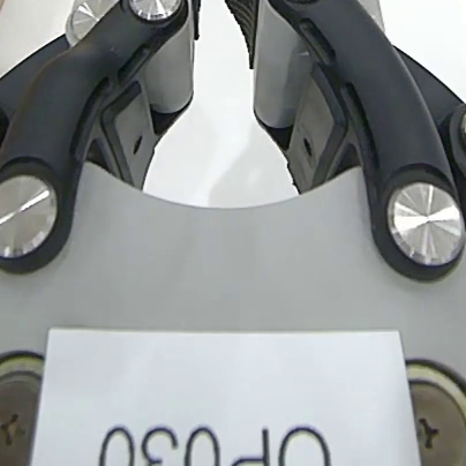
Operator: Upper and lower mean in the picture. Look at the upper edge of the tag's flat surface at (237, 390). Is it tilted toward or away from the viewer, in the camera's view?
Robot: Away from the viewer
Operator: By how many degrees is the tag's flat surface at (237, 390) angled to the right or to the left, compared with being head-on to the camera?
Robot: 1° to the right
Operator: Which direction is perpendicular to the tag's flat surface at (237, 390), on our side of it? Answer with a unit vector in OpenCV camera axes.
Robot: x=0.00, y=-0.37, z=-0.93
